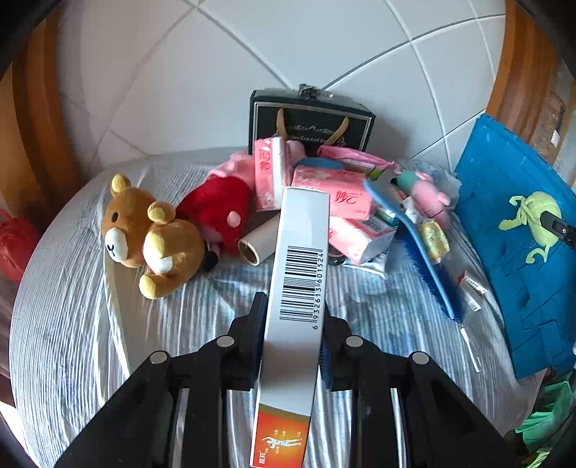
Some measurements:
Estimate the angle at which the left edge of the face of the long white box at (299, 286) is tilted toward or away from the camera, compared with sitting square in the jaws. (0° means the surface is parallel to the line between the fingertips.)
toward the camera by 2°

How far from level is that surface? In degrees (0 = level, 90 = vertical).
25°

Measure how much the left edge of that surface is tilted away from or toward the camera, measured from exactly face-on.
toward the camera by 5°

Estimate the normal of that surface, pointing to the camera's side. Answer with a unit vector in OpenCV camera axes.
[0.04, -0.31, -0.95]

